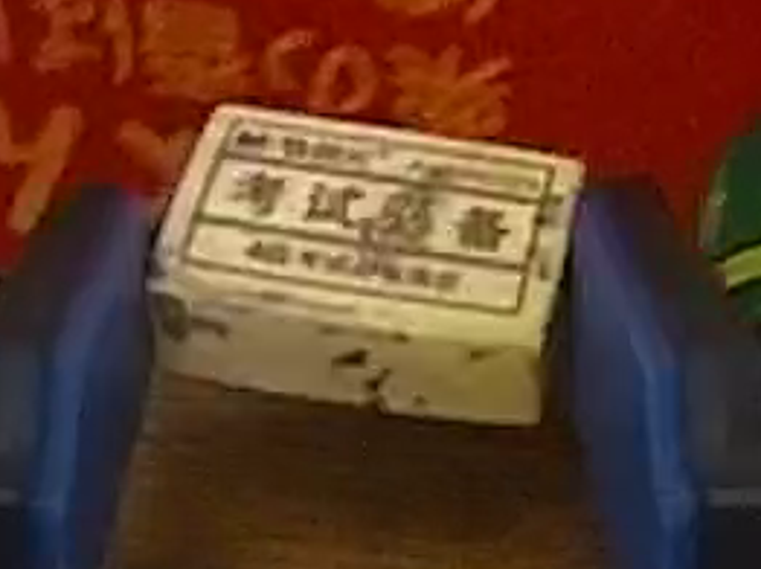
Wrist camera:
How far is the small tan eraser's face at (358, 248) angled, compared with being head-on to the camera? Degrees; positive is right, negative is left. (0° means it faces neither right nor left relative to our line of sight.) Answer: -3
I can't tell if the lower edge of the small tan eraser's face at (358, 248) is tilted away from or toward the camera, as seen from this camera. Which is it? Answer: toward
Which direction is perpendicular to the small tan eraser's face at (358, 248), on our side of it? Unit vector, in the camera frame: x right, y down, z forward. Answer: (-0.03, -0.63, -0.77)
